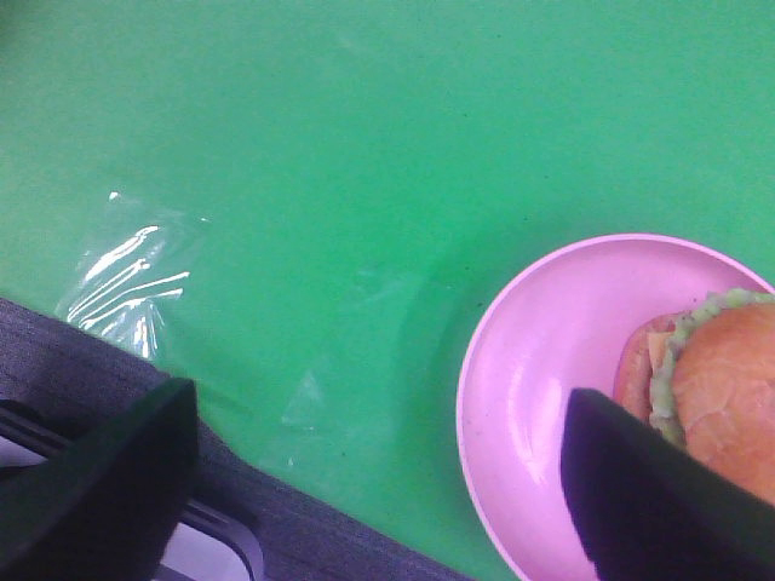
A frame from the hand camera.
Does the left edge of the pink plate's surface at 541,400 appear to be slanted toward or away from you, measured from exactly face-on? Toward.
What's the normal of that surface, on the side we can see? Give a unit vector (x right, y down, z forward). x=0.10, y=-0.15, z=-0.98
